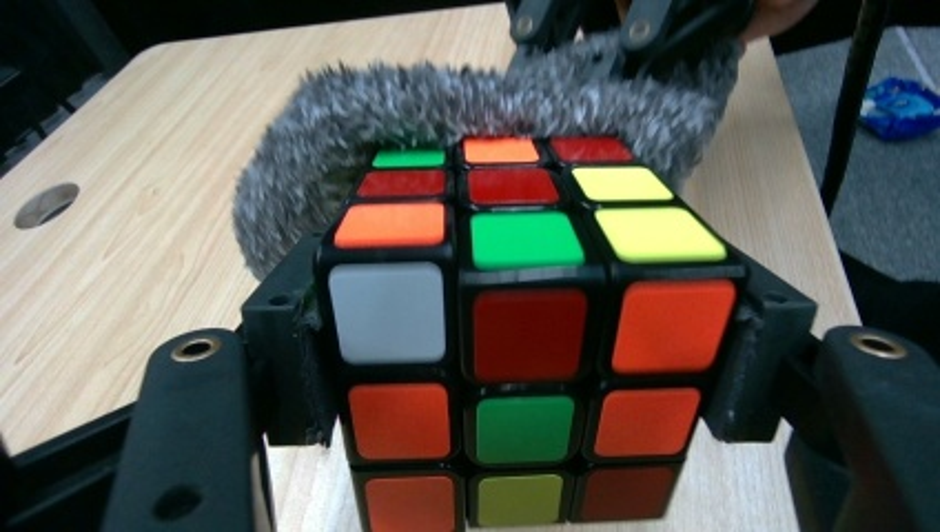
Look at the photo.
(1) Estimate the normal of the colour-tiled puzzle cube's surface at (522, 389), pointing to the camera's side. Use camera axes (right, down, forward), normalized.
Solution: x=0.02, y=0.47, z=-0.88
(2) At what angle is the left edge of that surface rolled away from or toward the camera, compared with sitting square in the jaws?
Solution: toward by 1 degree
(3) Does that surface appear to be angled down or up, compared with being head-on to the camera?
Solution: down
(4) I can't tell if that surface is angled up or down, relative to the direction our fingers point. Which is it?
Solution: down
